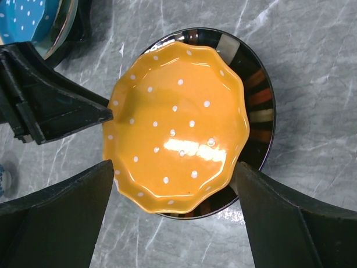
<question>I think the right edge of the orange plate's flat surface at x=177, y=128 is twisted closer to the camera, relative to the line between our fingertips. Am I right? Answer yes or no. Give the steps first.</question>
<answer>Normal (right, down, forward): (-0.52, -0.13, -0.84)
Line between the fingertips: (1.00, 0.00, -0.02)
Result: yes</answer>
